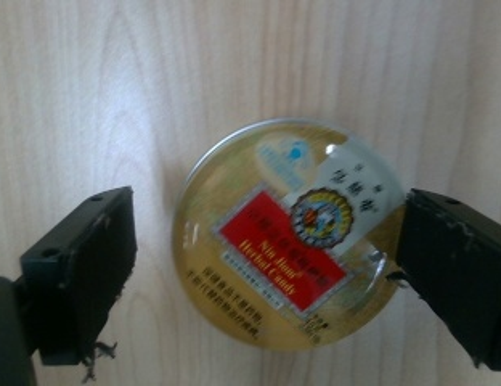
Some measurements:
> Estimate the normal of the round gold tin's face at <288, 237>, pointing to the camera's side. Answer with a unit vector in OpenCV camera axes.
x=0.04, y=0.21, z=-0.98
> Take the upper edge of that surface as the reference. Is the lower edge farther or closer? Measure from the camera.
farther
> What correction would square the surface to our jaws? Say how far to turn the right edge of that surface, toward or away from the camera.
turn it away from the camera by 1°
